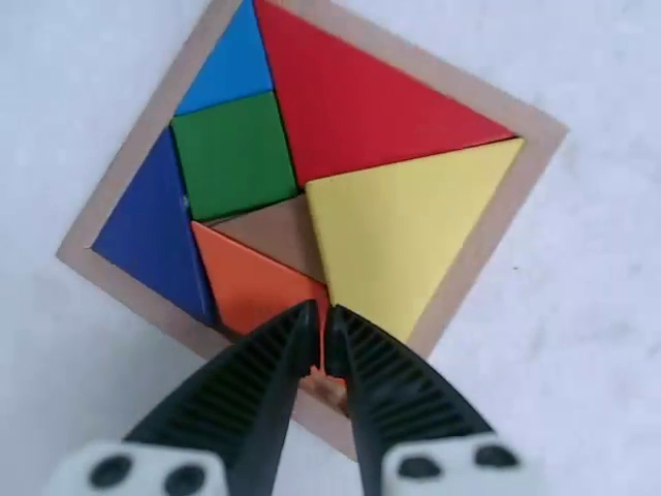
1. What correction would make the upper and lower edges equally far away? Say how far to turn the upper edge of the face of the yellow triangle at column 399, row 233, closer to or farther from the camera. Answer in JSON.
{"turn": "closer", "degrees": 4}
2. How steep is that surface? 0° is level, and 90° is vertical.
2 deg.
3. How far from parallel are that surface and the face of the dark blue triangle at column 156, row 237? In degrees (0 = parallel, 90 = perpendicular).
5 deg.
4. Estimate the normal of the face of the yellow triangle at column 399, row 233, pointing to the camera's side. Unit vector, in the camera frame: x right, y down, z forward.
x=-0.07, y=-0.04, z=-1.00
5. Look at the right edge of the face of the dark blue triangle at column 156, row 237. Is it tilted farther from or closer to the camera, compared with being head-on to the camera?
Closer.
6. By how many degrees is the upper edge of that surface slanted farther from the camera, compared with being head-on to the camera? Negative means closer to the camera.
3
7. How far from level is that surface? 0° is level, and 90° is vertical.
3 deg.
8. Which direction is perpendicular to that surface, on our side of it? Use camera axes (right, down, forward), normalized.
x=-0.16, y=-0.02, z=-0.99
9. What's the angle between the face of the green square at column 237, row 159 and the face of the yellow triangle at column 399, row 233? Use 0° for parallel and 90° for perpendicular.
3 deg.
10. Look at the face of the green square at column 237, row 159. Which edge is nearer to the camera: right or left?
The right edge.
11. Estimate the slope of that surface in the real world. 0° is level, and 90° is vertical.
1 deg.
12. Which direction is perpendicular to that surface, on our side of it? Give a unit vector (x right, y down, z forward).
x=-0.12, y=-0.04, z=-0.99
